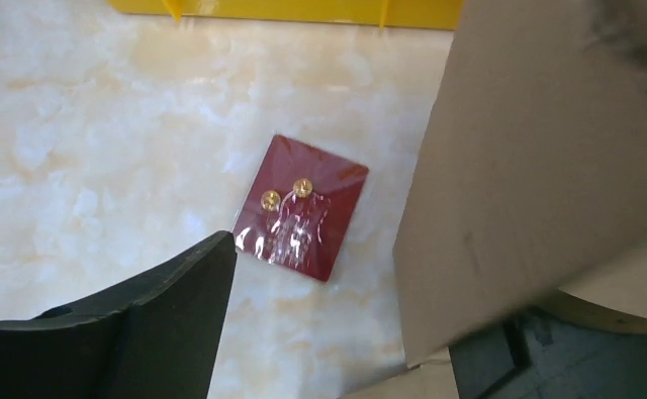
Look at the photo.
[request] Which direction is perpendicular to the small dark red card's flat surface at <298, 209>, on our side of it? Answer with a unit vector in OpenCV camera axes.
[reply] x=0.00, y=-0.20, z=-0.98
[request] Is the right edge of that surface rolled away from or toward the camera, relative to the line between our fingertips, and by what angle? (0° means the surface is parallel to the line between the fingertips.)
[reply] 2° away.
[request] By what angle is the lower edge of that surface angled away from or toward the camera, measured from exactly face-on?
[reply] 10° toward.
